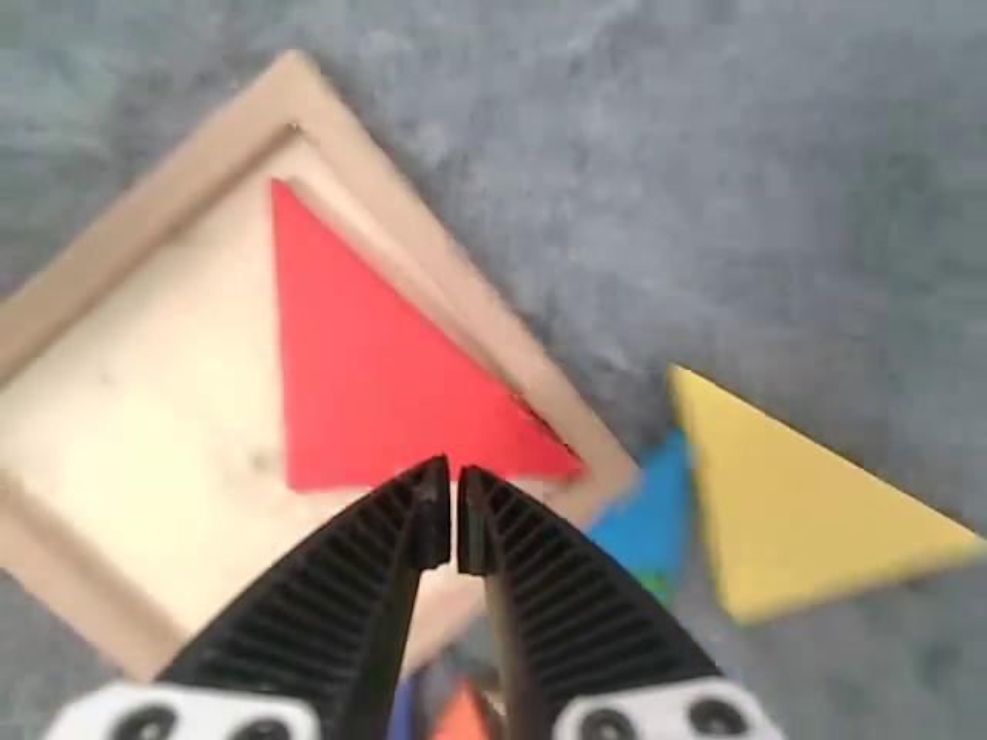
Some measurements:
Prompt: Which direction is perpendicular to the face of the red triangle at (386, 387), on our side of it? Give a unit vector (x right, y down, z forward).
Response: (0.08, 0.24, -0.97)

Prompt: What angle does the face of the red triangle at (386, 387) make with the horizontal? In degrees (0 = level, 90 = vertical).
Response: 4 deg

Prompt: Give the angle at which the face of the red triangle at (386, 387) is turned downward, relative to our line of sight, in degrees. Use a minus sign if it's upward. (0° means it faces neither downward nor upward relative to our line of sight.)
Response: 15

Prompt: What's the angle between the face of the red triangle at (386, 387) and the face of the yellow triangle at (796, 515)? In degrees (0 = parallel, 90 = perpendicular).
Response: 3 deg

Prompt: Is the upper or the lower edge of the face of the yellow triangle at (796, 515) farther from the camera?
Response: The lower edge

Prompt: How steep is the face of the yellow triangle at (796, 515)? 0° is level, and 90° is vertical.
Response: 2 deg

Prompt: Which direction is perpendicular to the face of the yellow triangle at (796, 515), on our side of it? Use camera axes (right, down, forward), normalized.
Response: (0.06, 0.20, -0.98)

